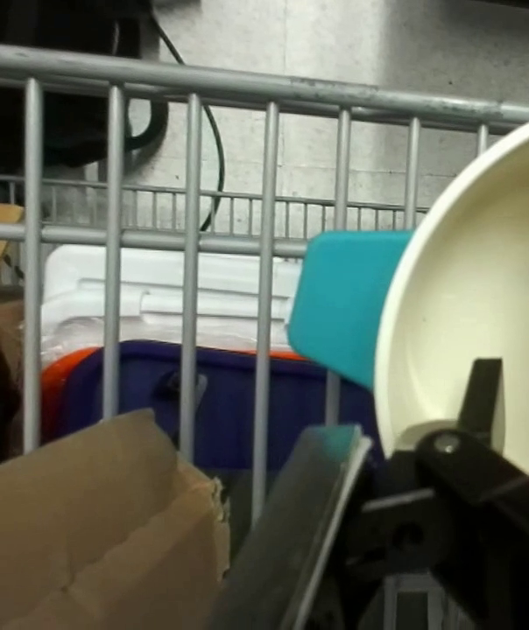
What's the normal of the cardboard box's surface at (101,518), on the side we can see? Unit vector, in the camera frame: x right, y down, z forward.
x=0.88, y=-0.29, z=-0.37

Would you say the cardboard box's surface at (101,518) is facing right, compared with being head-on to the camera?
Yes

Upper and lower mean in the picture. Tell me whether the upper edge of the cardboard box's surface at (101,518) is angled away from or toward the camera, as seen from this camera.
Away

